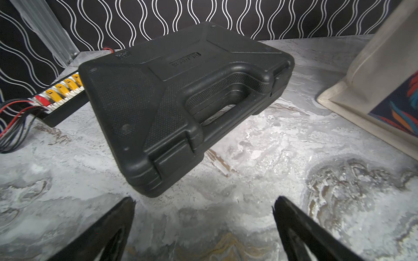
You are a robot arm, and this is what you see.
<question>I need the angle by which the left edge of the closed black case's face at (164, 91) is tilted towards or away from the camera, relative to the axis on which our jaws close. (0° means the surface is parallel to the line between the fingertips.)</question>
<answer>away from the camera by 1°</answer>
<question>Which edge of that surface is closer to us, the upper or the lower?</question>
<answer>the lower edge</answer>
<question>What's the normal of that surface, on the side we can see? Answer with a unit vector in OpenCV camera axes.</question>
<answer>[0.00, -0.61, -0.79]</answer>
